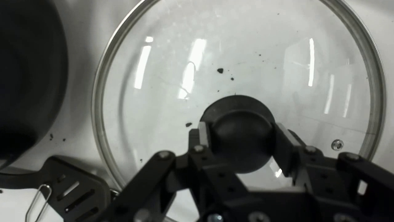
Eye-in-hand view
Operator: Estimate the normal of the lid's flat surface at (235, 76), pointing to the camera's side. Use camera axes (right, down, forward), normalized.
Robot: [-0.07, 0.21, -0.98]
